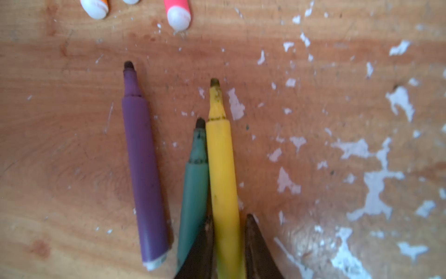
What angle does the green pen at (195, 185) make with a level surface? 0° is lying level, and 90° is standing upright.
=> 2°
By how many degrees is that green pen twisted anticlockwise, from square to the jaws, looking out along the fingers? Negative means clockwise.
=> -8
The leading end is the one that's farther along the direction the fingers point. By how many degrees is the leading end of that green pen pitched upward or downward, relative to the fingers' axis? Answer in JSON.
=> {"direction": "up", "degrees": 59}
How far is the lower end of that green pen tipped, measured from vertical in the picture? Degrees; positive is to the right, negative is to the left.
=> -7
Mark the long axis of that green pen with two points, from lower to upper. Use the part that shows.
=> (185, 272) and (202, 118)
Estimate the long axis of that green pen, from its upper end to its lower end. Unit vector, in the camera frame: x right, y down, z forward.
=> (-0.11, 0.99, -0.05)
